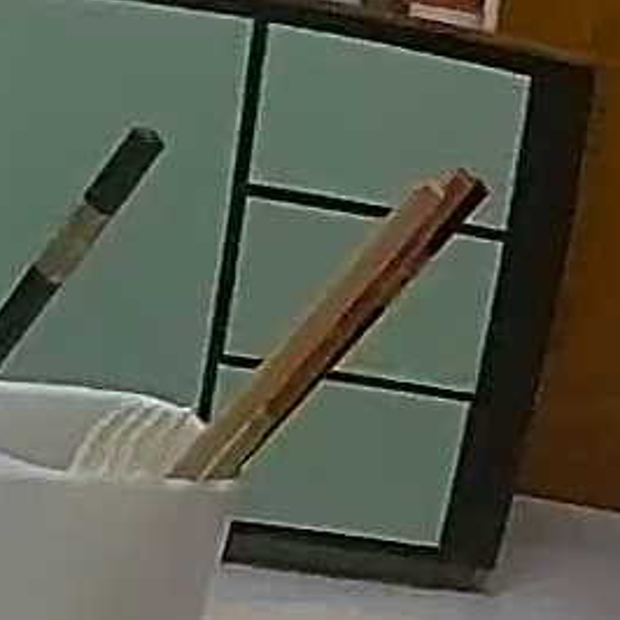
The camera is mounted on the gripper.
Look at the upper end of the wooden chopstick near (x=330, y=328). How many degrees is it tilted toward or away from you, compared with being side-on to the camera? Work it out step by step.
Ends: upper (x=469, y=169); lower (x=189, y=486)
Axis, lower to upper (right, down, forward): (0.66, -0.74, -0.11)
Result: toward me by 6°

